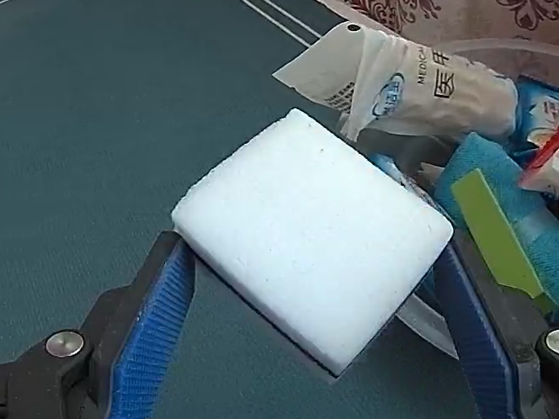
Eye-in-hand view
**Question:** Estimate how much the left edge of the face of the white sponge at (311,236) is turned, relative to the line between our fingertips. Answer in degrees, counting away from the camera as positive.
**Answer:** -8

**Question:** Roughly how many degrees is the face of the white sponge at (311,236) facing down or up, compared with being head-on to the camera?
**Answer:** Up by 24 degrees

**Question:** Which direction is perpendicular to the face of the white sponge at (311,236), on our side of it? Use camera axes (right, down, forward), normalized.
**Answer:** [0.10, -0.45, -0.89]

